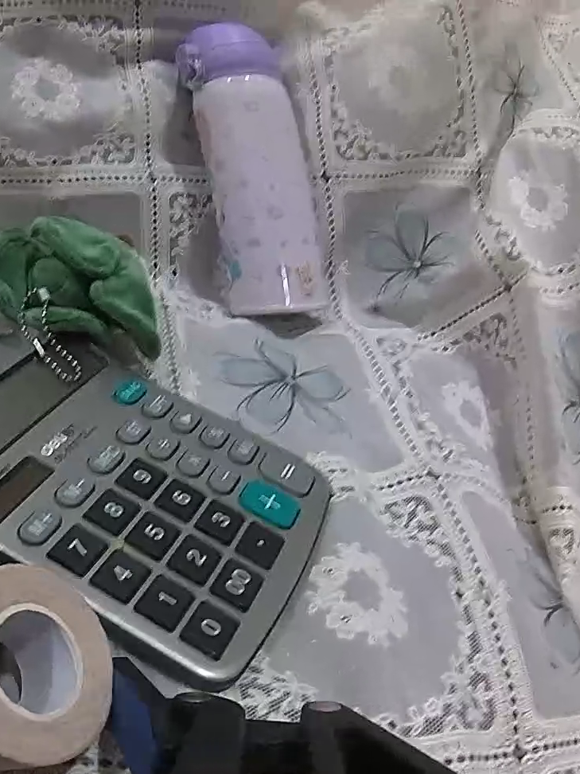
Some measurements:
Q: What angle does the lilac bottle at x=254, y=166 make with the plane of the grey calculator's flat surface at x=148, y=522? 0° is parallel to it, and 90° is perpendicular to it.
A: 55 degrees
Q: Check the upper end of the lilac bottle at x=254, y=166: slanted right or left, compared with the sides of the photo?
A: left
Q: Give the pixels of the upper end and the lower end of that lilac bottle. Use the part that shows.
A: x=214, y=23 and x=280, y=313
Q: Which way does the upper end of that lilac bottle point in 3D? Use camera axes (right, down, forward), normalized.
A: x=-0.07, y=-0.99, z=-0.15
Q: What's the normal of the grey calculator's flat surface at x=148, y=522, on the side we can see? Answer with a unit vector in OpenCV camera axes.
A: x=0.34, y=-0.78, z=-0.53
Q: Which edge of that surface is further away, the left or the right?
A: right
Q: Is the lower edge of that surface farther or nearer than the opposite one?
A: nearer
